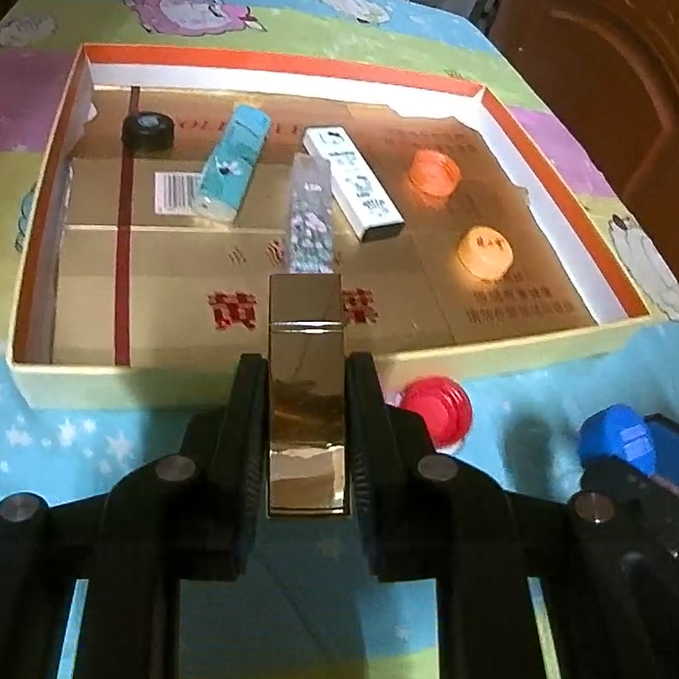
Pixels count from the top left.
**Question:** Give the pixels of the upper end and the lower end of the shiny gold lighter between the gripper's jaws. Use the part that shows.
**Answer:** (302, 271) and (311, 516)

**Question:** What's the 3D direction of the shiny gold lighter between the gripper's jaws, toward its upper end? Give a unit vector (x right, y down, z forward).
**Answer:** (-0.06, -0.97, 0.25)

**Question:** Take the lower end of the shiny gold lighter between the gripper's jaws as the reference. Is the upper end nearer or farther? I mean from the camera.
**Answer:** farther

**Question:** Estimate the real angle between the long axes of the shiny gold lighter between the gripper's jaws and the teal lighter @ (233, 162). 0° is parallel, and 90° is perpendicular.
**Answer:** 19°

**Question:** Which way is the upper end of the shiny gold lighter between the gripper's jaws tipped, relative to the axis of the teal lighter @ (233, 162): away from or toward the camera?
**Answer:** toward

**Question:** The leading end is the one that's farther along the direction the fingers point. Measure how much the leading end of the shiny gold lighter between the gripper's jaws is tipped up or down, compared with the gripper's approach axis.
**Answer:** up by 49°

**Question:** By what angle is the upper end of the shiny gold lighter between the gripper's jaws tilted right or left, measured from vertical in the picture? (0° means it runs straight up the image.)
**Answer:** left by 2°

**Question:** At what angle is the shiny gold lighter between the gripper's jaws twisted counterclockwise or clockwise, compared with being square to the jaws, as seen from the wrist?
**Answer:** counterclockwise by 3°

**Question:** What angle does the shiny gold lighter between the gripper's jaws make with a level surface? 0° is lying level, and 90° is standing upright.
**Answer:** 18°

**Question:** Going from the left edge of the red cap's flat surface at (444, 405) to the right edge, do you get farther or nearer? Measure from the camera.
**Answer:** farther

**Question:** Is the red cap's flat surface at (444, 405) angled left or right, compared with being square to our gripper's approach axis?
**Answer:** right

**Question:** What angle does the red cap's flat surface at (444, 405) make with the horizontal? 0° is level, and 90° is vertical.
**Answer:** 27°

